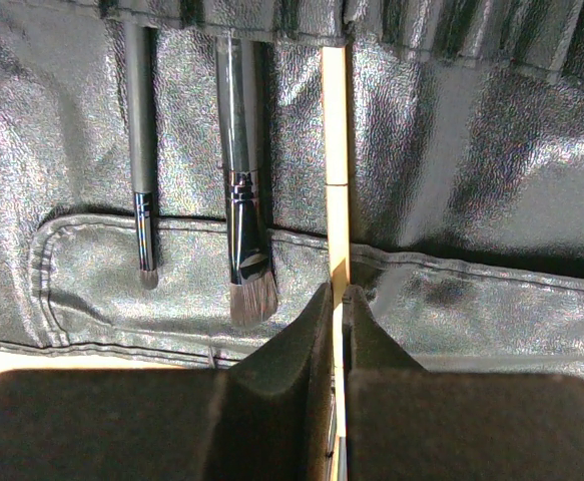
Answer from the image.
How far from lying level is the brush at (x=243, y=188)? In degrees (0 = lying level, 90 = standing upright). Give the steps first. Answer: Ends: upper (x=234, y=38); lower (x=253, y=326)
Axis, lower to upper (right, down, forward): [-0.01, -0.87, -0.50]
Up: [-0.22, 0.54, -0.81]
Result: 4 degrees
